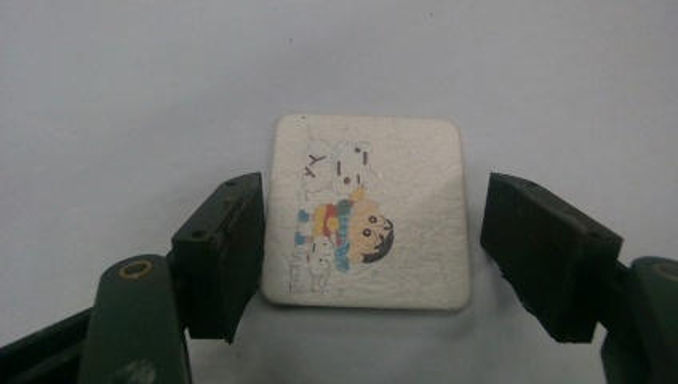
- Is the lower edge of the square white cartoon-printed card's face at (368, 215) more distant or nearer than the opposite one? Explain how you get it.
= Normal (right, down, forward): [-0.01, -0.30, -0.96]
Result: Nearer
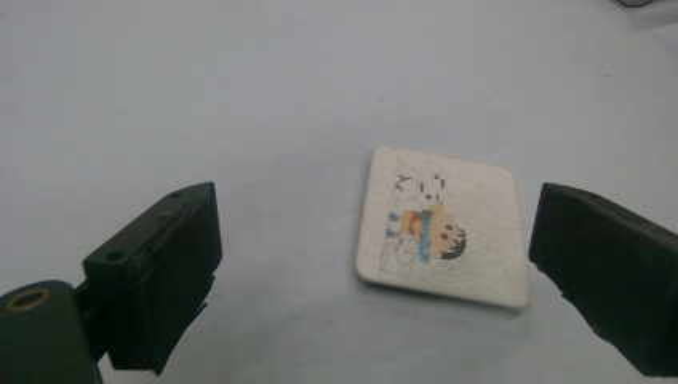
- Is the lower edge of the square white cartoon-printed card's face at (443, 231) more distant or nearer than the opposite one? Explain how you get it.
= Normal (right, down, forward): [0.06, -0.55, -0.83]
Result: Nearer
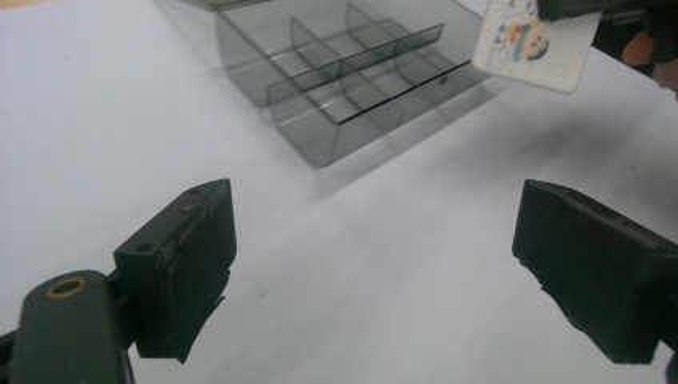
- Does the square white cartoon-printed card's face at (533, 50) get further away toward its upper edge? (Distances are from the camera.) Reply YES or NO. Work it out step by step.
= Normal (right, down, forward): [-0.22, -0.07, -0.97]
Result: YES
